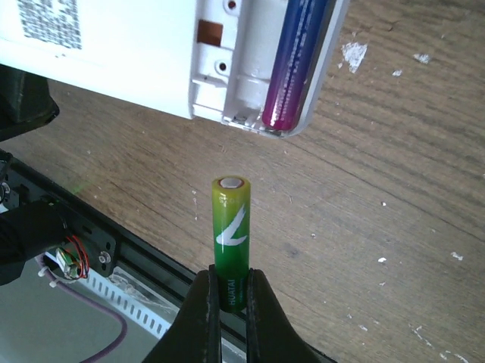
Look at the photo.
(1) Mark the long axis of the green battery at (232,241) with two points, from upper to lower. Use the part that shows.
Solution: (231,175) and (232,312)
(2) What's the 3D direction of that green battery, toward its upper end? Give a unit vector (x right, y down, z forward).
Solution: x=0.01, y=-0.90, z=-0.43
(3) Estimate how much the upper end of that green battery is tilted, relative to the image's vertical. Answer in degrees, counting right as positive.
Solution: 0
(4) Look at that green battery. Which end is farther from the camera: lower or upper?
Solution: Lower
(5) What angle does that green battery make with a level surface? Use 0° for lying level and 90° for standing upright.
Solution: 7 degrees
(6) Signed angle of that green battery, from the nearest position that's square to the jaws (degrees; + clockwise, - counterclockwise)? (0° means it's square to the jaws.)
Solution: 1
